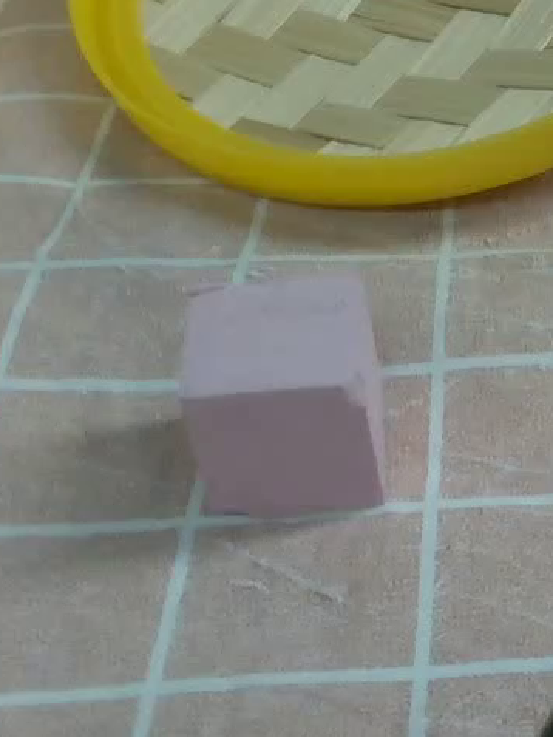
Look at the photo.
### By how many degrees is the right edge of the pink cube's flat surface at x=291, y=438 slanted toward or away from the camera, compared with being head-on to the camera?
Toward by 7 degrees

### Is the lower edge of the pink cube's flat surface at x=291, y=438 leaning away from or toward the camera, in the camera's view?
Away

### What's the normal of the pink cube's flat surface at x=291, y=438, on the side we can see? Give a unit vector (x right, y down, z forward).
(-0.10, 0.68, -0.72)

